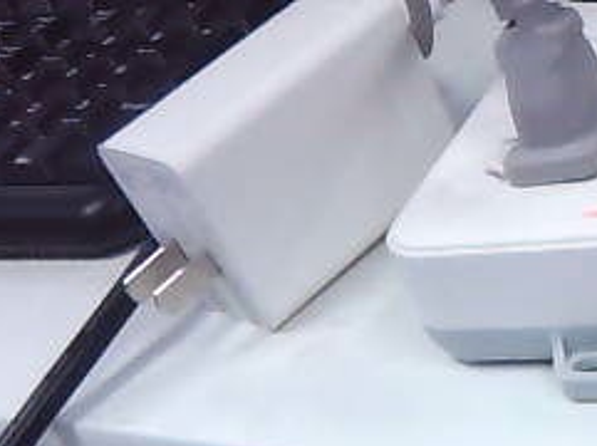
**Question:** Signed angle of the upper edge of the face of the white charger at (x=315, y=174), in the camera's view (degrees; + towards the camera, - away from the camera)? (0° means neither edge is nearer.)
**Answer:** 5

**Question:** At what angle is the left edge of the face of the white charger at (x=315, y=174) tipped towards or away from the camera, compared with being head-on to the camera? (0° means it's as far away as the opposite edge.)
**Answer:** Towards by 32 degrees

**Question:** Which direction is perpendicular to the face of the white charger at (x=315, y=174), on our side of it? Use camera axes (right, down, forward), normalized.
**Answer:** [0.51, 0.11, -0.85]

